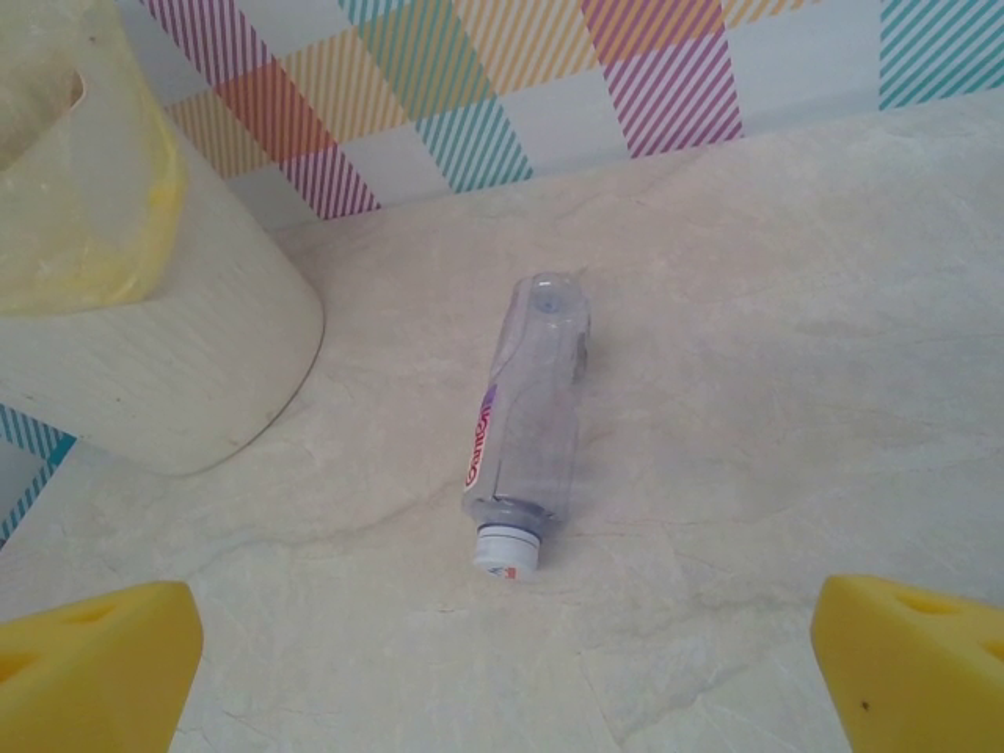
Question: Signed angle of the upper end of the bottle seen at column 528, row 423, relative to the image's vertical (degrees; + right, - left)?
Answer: 8

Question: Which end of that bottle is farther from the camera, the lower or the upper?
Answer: Upper.

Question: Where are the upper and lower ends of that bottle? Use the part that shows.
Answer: column 549, row 272 and column 506, row 578

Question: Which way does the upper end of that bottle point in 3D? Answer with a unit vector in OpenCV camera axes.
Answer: [0.14, -0.76, 0.63]

